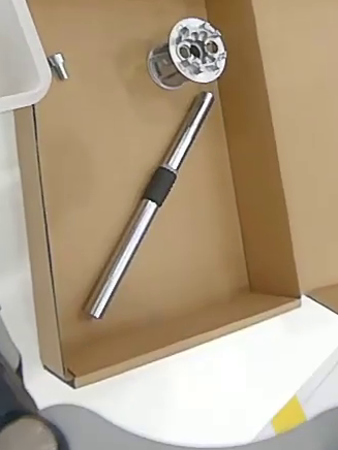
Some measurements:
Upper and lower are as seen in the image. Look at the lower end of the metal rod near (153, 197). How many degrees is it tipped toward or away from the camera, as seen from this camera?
14° toward the camera
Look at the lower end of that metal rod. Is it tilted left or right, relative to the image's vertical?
Left
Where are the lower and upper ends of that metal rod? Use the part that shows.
(90, 316) and (210, 90)
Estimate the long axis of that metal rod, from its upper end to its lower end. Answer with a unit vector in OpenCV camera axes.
x=-0.44, y=0.88, z=-0.20
